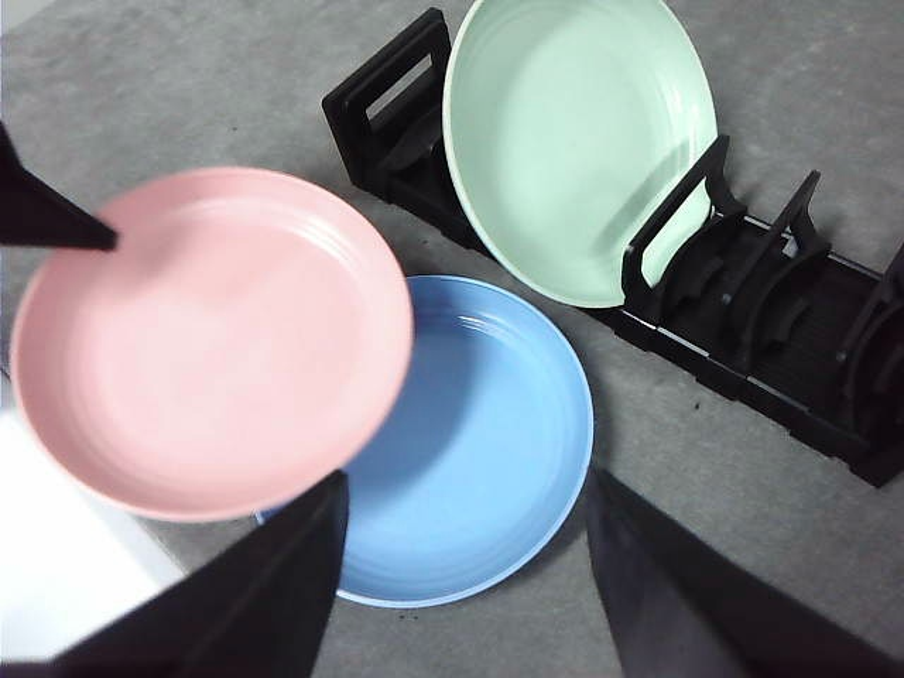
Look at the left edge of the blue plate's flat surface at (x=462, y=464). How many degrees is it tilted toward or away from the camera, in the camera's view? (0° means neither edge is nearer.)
8° away from the camera

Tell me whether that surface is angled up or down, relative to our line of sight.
up

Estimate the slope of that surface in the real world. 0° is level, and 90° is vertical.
1°

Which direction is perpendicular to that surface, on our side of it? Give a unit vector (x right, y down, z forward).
(-0.15, -0.50, -0.85)

